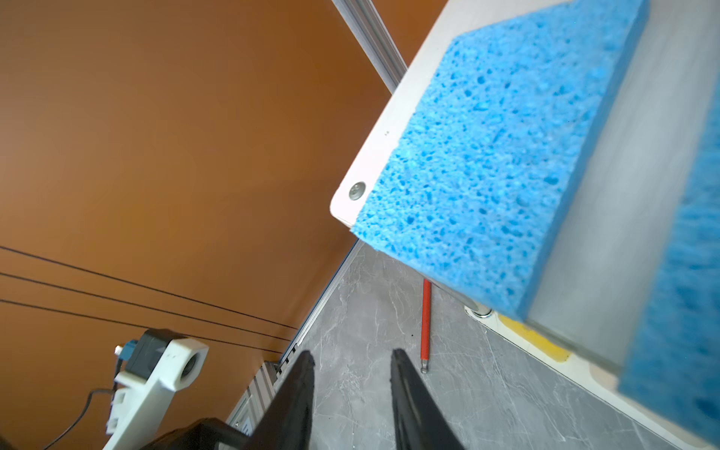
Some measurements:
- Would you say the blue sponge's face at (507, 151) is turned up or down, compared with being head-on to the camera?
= up
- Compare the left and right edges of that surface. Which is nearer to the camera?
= the right edge
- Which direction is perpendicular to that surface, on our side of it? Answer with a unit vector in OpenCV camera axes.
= [-0.59, -0.44, -0.67]
